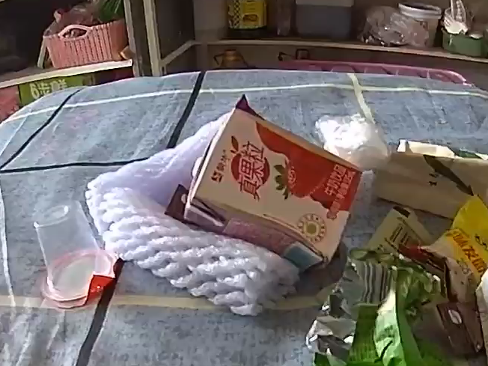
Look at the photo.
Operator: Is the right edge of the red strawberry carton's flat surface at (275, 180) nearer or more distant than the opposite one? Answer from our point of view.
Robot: more distant
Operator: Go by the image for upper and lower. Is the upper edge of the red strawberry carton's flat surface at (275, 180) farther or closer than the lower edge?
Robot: farther
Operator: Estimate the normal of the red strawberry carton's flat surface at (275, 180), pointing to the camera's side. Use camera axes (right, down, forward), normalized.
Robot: x=0.20, y=-0.19, z=-0.96
